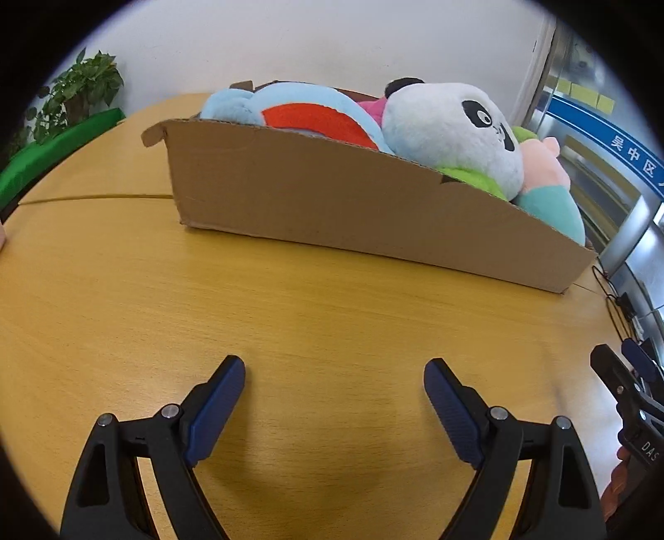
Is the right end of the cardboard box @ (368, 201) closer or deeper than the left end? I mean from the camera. deeper
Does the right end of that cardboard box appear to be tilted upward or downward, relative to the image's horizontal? downward
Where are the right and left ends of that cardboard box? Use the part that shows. (586, 285) and (135, 171)
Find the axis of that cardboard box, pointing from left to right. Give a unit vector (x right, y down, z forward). (0.97, 0.17, 0.18)
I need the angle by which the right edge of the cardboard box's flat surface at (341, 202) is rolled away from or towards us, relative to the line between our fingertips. 2° towards us
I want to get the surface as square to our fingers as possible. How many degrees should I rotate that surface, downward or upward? turn it 42° upward
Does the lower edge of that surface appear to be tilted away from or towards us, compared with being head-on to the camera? away from us
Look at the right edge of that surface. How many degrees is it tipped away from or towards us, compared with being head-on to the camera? 1° towards us
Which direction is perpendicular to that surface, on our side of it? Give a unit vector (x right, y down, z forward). (-0.03, 0.81, -0.59)
